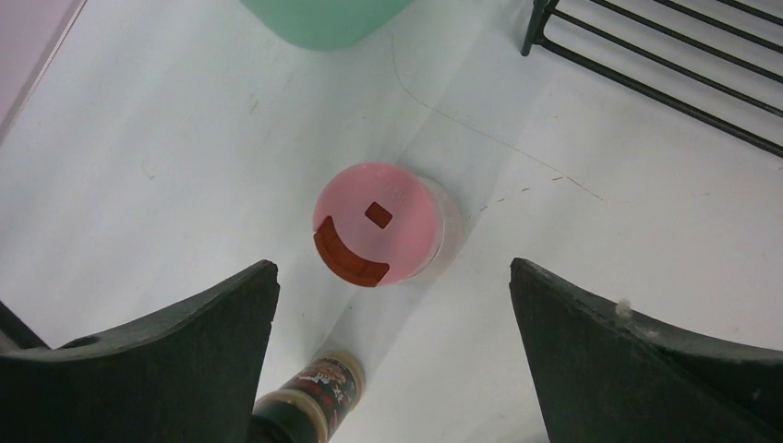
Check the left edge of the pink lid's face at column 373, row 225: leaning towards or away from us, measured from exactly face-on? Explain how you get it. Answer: Normal (right, down, forward): (-0.21, -0.04, -0.98)
Result: Away
